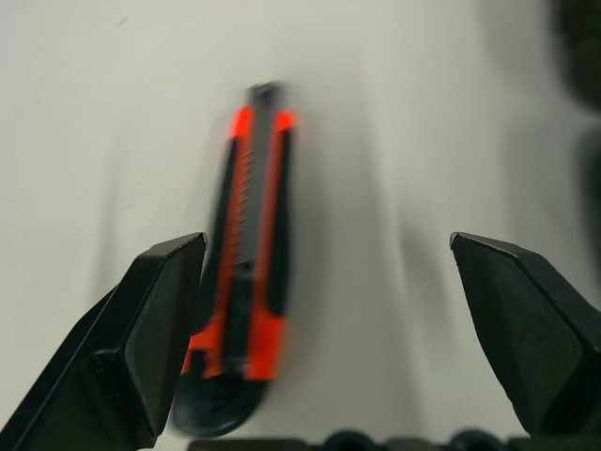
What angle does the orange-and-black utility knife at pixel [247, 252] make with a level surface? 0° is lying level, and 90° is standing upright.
1 degree
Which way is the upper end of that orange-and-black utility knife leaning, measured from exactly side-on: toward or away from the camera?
away from the camera
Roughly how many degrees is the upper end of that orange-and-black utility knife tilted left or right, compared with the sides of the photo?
5 degrees right
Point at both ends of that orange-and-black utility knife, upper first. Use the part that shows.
[264, 80] and [230, 437]
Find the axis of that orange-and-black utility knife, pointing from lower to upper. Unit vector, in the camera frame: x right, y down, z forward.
(0.04, -0.93, 0.36)
